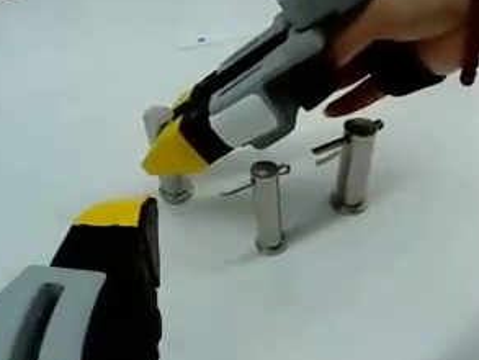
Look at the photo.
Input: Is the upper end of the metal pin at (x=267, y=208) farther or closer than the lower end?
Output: Closer
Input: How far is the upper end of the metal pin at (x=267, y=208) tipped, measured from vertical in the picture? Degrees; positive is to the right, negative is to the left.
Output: -4
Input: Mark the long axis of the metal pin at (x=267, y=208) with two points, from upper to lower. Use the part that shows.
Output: (x=265, y=161) and (x=271, y=254)
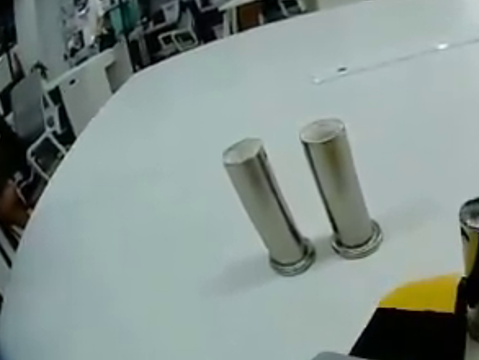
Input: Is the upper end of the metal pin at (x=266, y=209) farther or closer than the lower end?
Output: Closer
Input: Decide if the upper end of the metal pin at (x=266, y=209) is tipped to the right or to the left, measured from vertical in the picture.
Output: To the left
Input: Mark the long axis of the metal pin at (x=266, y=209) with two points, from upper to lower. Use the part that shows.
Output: (x=237, y=142) and (x=301, y=272)
